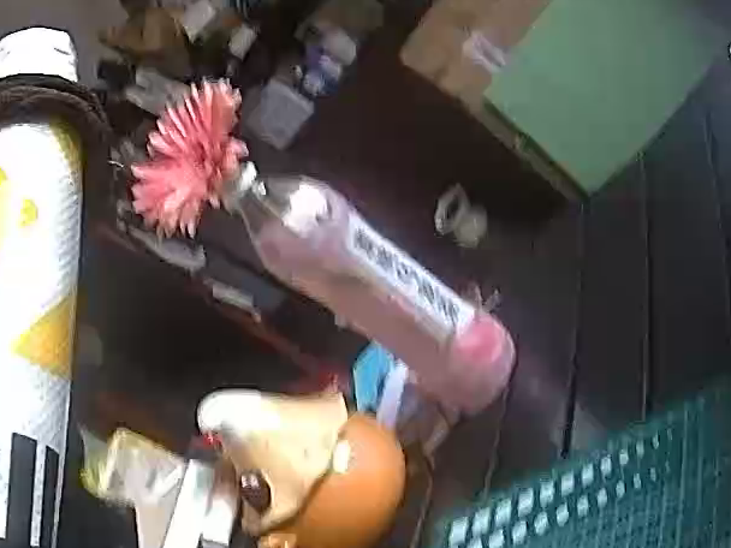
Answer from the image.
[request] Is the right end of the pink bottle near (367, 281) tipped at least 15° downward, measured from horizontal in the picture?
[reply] yes
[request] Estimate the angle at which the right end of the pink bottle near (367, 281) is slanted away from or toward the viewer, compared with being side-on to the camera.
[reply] away from the viewer by 12°
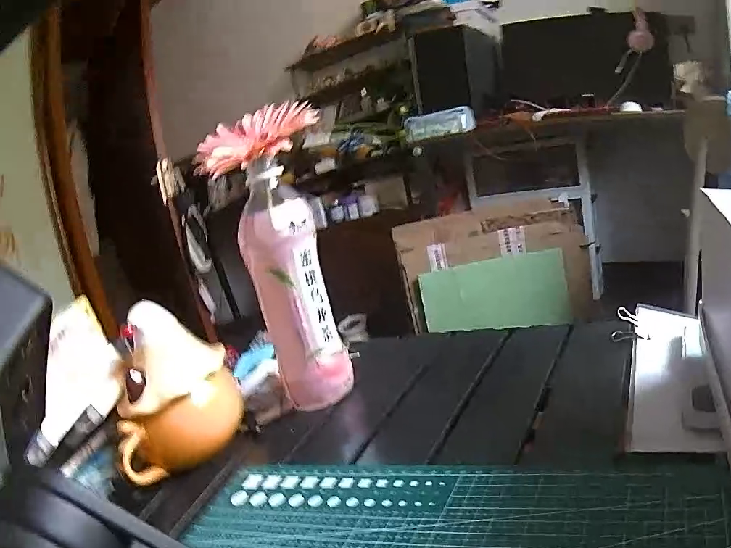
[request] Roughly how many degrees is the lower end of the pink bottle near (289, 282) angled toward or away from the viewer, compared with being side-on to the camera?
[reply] away from the viewer by 6°
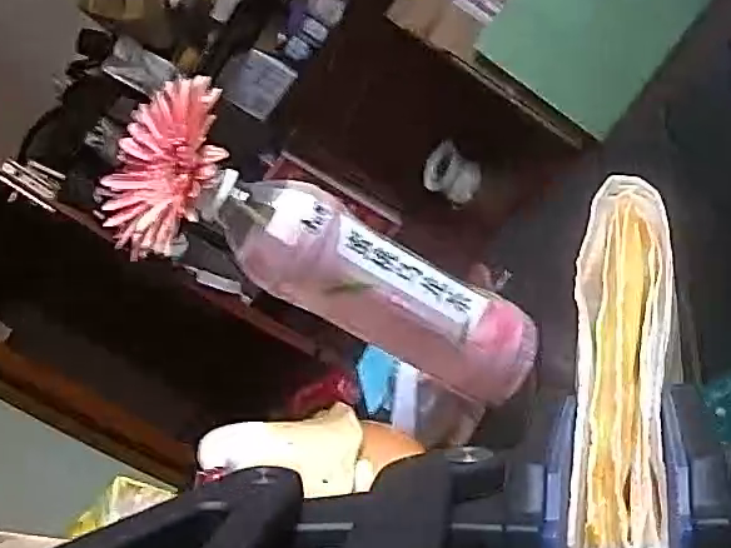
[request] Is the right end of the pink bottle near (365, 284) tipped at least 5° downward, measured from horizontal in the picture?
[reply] yes
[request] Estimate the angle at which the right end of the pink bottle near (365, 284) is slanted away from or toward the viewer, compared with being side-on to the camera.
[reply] away from the viewer by 15°
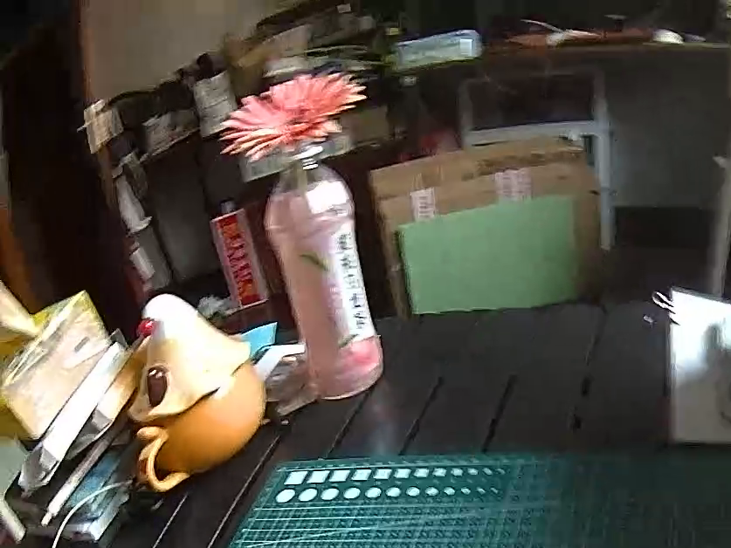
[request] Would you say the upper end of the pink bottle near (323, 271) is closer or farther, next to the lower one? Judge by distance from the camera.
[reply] closer
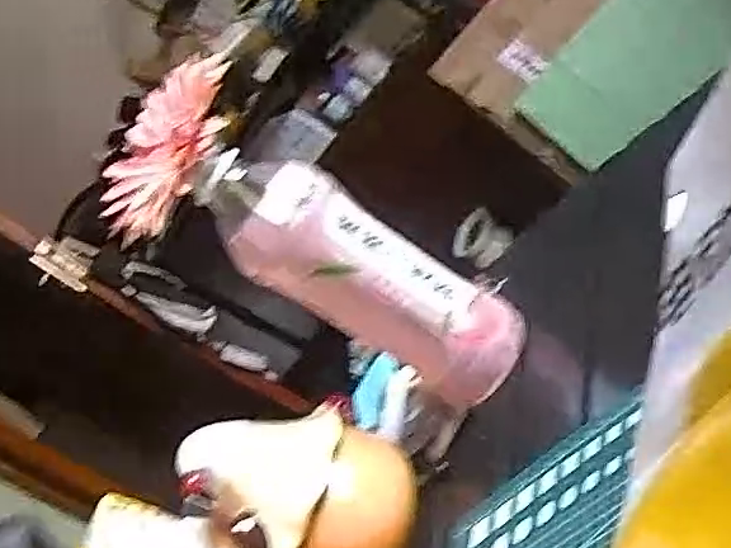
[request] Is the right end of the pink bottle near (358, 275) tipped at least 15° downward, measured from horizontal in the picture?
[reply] yes
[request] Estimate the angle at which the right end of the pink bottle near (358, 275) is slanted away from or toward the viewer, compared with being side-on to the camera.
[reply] away from the viewer by 10°
